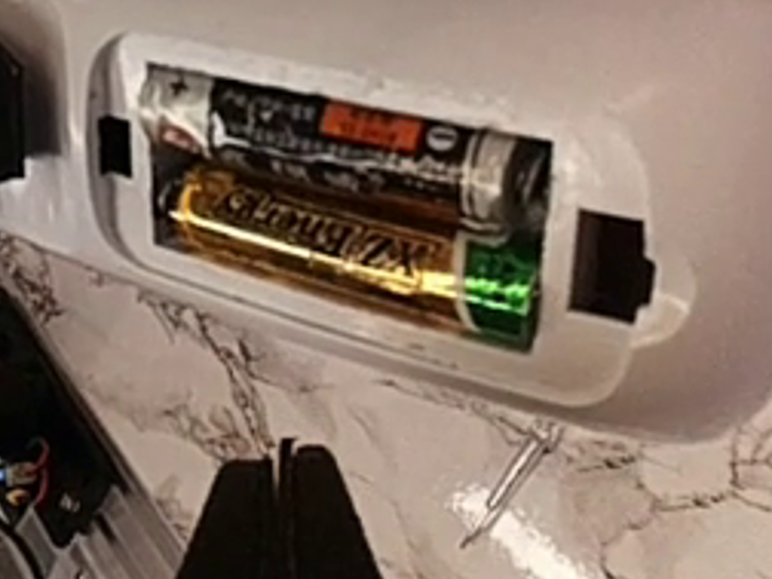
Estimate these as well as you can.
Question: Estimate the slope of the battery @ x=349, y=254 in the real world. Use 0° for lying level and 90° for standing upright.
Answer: 17°

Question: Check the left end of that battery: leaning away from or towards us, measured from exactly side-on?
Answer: away

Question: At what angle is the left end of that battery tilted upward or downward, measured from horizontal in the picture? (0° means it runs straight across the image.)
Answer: up by 16°

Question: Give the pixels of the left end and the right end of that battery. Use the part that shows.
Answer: x=159, y=198 and x=541, y=304

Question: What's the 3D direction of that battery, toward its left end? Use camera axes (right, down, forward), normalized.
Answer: [-0.88, -0.26, 0.40]

